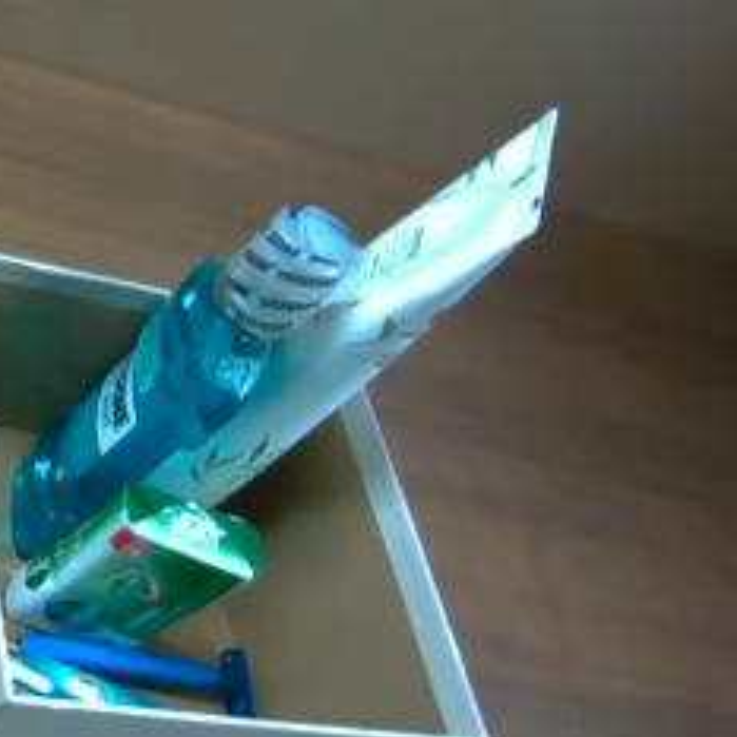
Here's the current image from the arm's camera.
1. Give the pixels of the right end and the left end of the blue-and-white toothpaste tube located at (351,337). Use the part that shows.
(570,122) and (178,509)
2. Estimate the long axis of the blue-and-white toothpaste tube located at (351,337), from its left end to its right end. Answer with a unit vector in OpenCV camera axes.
(0.67, -0.73, -0.14)
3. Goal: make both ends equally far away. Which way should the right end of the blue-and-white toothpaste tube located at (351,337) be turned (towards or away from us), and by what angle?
Turn it away from us by 8 degrees
